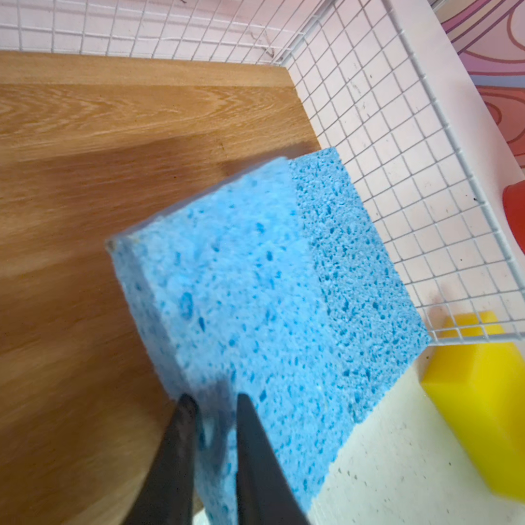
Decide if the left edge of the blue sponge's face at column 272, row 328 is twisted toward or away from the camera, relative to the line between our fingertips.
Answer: Toward.
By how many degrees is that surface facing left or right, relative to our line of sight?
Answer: 51 degrees right.
